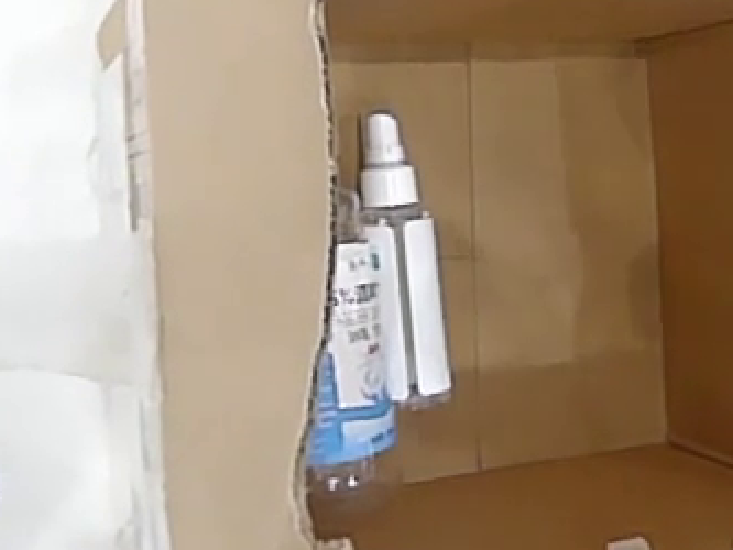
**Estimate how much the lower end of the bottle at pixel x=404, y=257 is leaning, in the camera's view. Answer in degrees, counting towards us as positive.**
-1

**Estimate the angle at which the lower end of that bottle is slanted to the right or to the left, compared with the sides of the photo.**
10° to the right

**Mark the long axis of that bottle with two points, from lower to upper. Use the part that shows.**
x=429, y=405 and x=379, y=111

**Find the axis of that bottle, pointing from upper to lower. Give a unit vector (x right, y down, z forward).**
[0.17, 0.99, 0.02]

